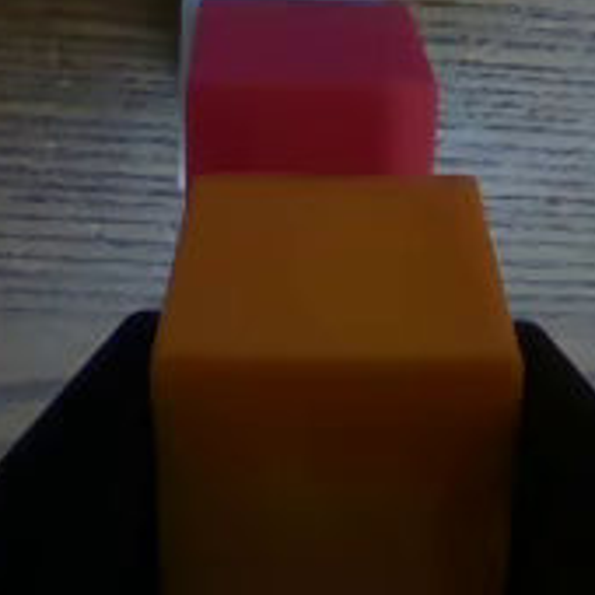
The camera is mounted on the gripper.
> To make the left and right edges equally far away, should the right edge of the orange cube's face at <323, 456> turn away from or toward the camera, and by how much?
Turn it 6 degrees toward the camera.
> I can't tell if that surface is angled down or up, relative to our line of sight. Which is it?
Down.
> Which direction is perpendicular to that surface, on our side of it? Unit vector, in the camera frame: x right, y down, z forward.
[0.06, 0.47, -0.88]
